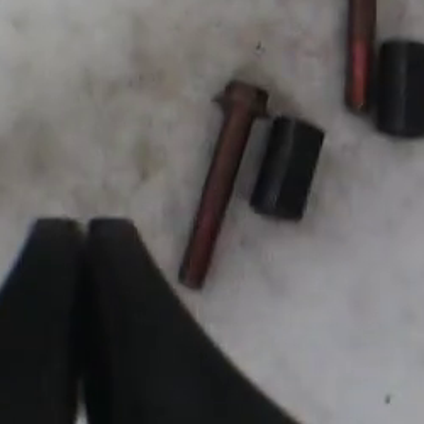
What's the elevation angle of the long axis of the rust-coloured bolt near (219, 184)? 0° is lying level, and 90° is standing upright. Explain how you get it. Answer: Ends: lower (189, 287); upper (248, 84)
Axis, upper to lower (right, down, forward): (-0.29, 0.95, -0.06)
Up: (0.23, -0.07, -0.97)
Result: 5 degrees.
